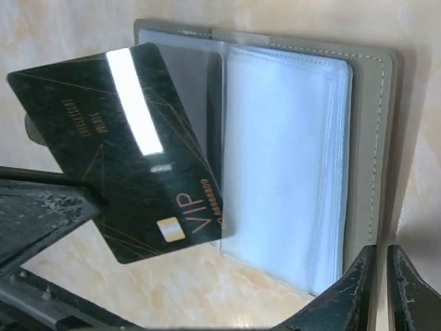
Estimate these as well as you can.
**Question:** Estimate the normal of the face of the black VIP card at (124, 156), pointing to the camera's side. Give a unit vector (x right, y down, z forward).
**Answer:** x=-0.03, y=0.27, z=-0.96

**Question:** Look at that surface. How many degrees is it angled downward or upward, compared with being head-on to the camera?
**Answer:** Down by 15°

